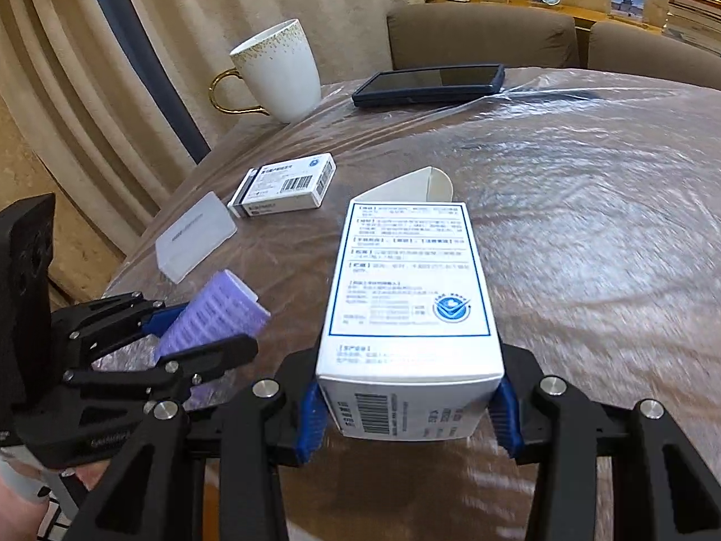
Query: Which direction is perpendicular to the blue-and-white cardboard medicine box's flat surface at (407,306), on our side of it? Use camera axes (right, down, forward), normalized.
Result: [-0.12, -0.64, -0.76]
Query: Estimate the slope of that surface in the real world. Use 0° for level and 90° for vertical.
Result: 15 degrees
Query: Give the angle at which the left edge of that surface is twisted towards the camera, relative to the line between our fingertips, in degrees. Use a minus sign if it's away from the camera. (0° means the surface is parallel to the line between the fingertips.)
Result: -1
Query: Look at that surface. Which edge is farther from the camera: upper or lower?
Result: upper
